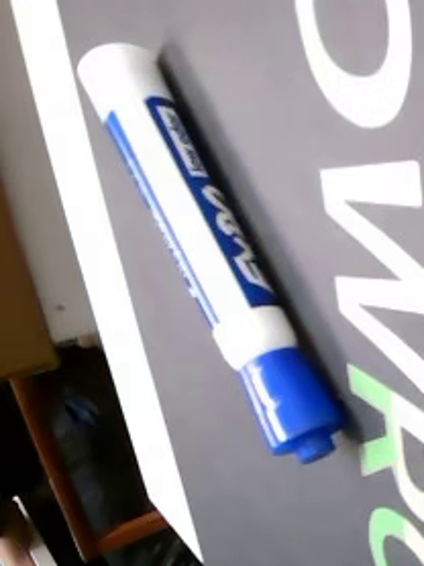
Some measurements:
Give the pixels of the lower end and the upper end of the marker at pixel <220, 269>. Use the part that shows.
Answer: <321, 456> and <104, 45>
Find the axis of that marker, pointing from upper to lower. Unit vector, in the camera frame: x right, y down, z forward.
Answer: (0.37, 0.84, -0.40)
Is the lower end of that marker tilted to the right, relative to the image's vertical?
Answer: yes
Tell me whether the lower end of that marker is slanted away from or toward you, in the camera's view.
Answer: toward
